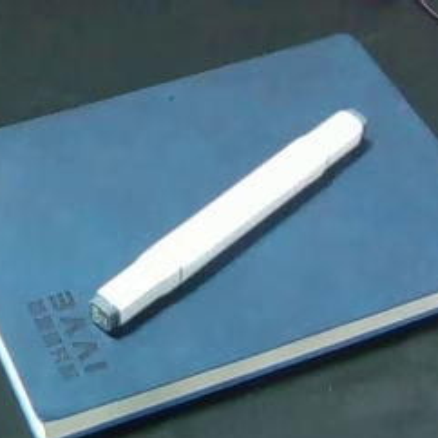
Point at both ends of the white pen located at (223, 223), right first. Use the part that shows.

(362, 117) and (94, 321)

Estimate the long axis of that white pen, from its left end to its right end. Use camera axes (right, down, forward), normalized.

x=0.65, y=-0.48, z=0.59

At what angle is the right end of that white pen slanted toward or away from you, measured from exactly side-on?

away from me by 37 degrees

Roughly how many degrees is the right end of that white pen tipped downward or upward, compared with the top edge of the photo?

upward by 37 degrees

